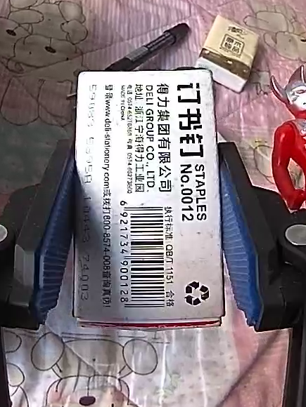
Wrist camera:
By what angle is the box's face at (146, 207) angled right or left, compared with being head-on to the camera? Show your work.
Normal (right, down, forward): (0.01, -0.08, -1.00)
Result: 0 degrees
